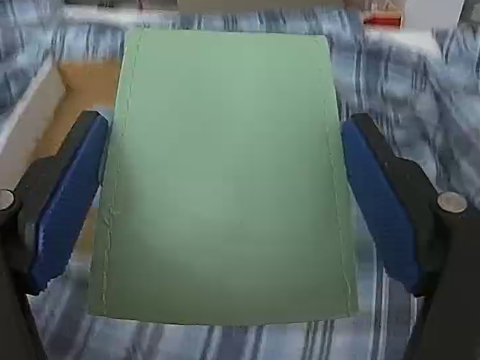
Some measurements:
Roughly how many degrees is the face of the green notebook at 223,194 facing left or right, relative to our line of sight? 3 degrees right.
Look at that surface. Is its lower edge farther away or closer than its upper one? Closer.
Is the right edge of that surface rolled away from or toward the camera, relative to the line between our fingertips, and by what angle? 3 degrees away.
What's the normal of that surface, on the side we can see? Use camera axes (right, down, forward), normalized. x=0.09, y=-0.31, z=-0.95
